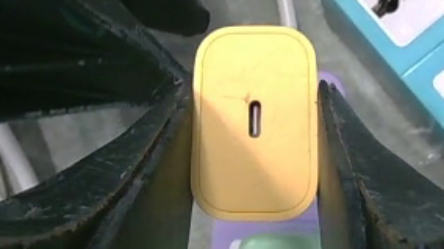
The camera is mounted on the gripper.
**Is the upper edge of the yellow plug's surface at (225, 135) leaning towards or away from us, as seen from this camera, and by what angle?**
Away by 7°.

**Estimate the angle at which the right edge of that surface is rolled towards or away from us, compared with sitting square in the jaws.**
Towards by 2°.

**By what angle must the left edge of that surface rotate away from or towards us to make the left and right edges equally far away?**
Turn it towards us by 8°.

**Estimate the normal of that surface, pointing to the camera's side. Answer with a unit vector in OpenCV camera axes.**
[-0.14, -0.15, -0.98]

